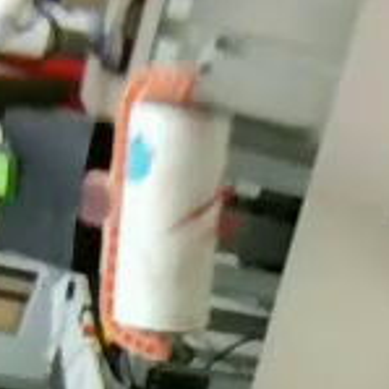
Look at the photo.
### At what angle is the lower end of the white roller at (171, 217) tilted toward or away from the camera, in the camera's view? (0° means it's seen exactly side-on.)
10 degrees away from the camera

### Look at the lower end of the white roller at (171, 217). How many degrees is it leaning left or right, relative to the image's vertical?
5 degrees left

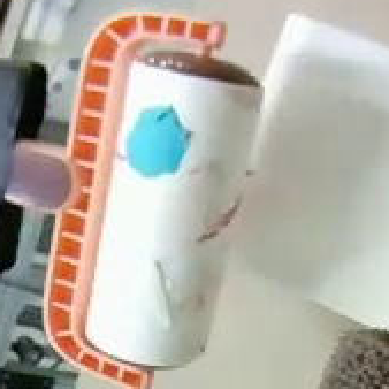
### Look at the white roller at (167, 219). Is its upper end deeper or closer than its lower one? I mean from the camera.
closer

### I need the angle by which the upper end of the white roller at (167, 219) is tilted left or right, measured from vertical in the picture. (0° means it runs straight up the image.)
12 degrees right

